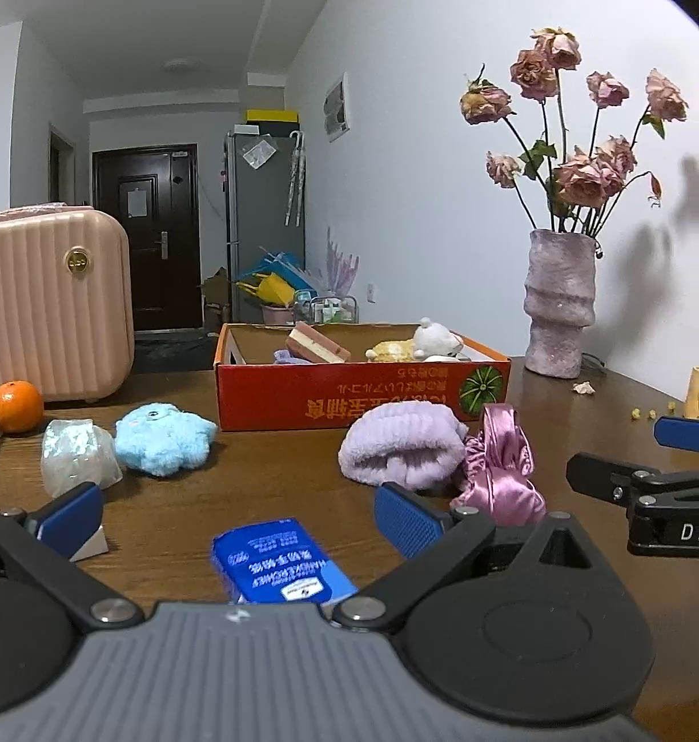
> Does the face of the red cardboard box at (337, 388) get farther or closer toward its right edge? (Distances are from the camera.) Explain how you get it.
Normal (right, down, forward): x=0.24, y=0.32, z=-0.92
Result: Farther.
